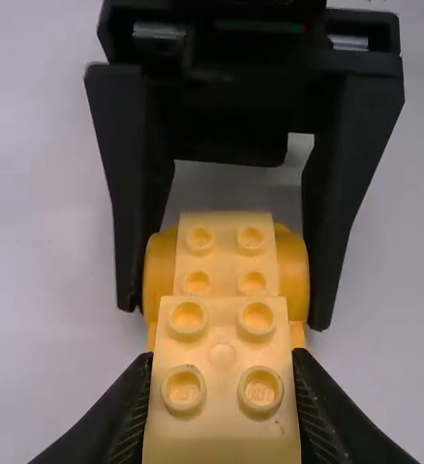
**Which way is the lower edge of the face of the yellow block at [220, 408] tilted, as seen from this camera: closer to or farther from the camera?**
Closer to the camera

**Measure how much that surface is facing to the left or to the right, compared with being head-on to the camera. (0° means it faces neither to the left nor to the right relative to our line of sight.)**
To the left by 2°

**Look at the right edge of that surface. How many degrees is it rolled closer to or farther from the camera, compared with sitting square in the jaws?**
Closer to the camera by 1°

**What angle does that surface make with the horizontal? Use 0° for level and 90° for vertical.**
1°

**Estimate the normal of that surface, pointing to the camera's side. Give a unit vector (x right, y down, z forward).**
x=-0.06, y=-0.60, z=-0.80

